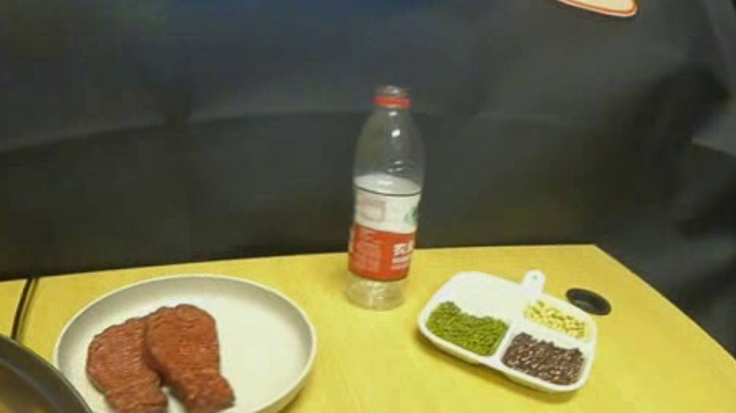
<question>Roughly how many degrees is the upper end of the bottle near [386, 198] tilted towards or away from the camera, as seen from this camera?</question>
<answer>Towards the camera by 8°.</answer>
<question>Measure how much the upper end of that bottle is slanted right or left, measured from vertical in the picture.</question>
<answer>Right by 4°.</answer>
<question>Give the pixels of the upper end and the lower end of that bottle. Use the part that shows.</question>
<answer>[390, 86] and [373, 309]</answer>
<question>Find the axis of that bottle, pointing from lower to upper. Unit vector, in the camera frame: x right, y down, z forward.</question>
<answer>[0.09, -0.98, -0.15]</answer>
